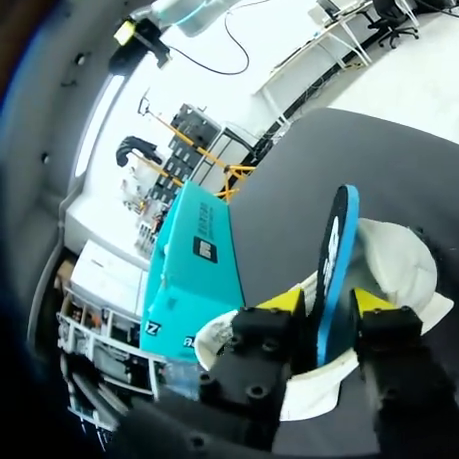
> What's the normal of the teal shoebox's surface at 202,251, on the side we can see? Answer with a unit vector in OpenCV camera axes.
x=0.53, y=-0.72, z=-0.46
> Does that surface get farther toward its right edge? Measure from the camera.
Yep
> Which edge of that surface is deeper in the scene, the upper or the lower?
Upper
